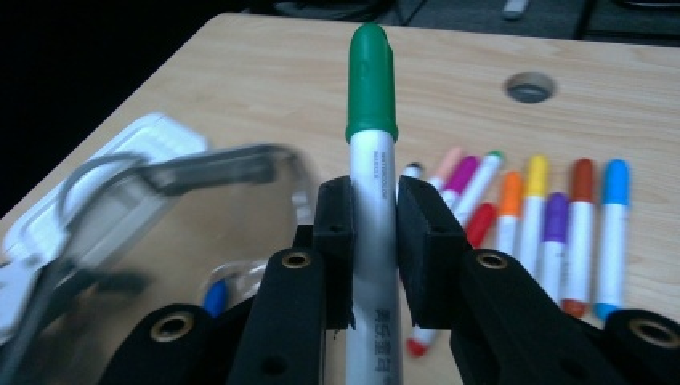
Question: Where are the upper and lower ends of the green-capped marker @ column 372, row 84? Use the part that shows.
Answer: column 370, row 23 and column 373, row 141

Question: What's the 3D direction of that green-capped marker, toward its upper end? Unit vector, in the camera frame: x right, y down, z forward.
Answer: x=0.01, y=-0.94, z=0.35

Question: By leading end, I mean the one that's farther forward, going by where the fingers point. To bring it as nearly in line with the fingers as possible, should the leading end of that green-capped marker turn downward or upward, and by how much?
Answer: Turn it downward by 51°

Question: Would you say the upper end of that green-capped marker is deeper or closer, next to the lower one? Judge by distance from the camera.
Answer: Deeper

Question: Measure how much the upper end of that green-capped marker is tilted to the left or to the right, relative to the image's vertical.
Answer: To the left by 2°

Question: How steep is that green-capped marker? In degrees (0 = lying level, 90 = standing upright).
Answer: 13°

